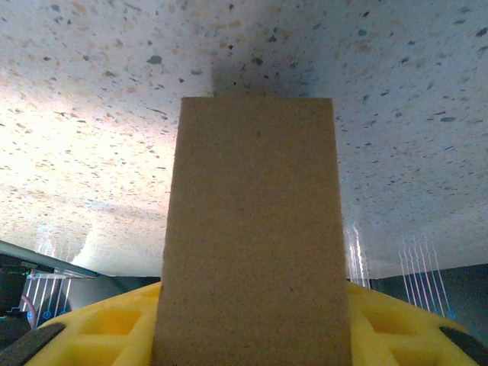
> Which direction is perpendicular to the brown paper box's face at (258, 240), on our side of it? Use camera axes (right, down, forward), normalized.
[0.01, -0.24, -0.97]
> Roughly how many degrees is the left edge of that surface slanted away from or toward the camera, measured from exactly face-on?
3° toward
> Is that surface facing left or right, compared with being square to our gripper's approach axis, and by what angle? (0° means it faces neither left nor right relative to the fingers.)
2° right
